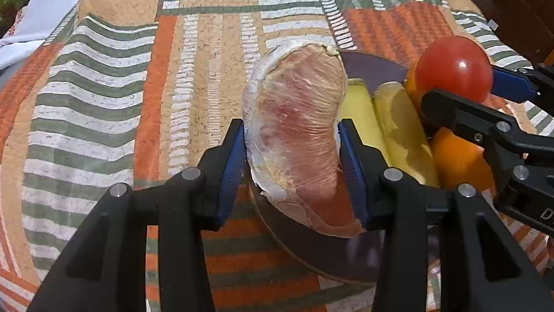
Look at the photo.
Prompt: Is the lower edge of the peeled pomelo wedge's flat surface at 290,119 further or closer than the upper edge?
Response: Further.

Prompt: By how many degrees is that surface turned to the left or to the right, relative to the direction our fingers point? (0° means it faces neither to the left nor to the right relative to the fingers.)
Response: Left by 9°.

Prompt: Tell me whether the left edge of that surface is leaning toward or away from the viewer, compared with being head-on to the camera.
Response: Away.

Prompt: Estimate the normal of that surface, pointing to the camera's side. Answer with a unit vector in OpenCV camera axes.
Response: [-0.20, 0.48, -0.86]

